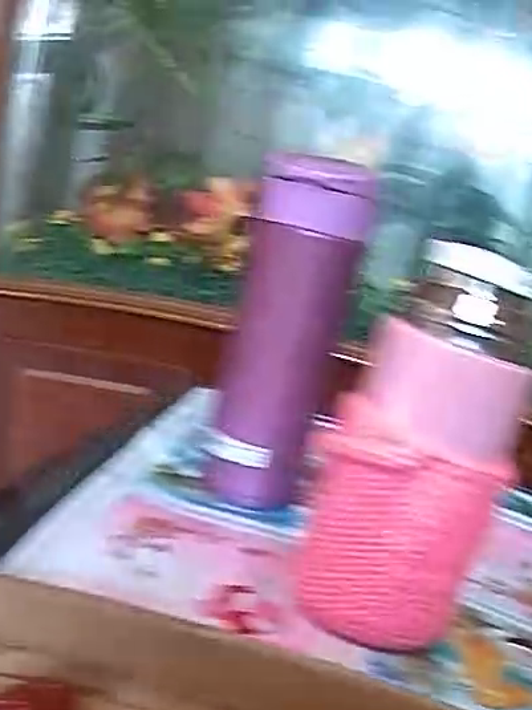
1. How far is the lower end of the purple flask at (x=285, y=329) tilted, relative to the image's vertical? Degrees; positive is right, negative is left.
-14
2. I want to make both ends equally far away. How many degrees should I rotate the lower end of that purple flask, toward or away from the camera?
Turn it toward the camera by 9 deg
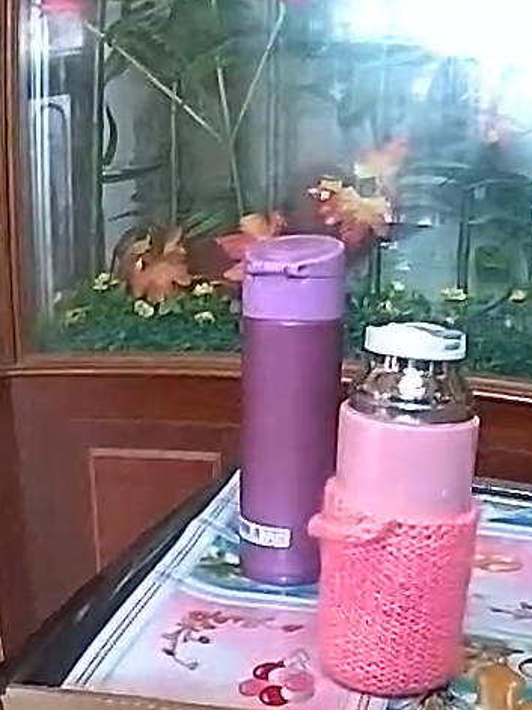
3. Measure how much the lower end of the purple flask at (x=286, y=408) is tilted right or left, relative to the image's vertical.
Left by 5 deg
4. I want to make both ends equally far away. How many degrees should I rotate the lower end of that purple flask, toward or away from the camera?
Turn it toward the camera by 13 deg
